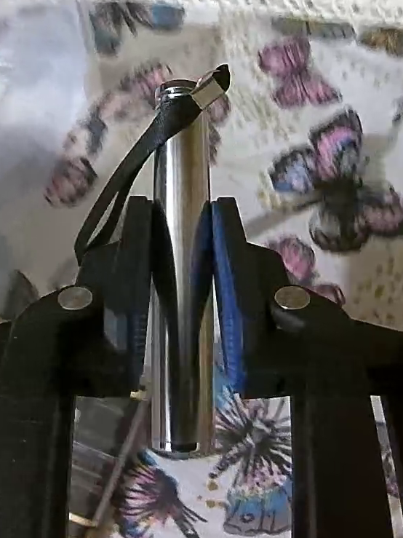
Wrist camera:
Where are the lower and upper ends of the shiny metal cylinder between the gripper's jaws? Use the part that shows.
(185, 456) and (181, 112)
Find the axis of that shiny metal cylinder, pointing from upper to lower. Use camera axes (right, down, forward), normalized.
(0.02, 1.00, -0.05)
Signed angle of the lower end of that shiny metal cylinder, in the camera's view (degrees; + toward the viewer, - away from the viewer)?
1
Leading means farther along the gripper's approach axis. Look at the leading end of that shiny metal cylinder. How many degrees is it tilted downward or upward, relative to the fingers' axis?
Up by 51°
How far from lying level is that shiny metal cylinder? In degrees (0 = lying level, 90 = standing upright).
17°
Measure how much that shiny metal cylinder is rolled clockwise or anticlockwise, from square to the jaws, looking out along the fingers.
Anticlockwise by 1°
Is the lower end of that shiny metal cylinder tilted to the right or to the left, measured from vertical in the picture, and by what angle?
Right by 1°
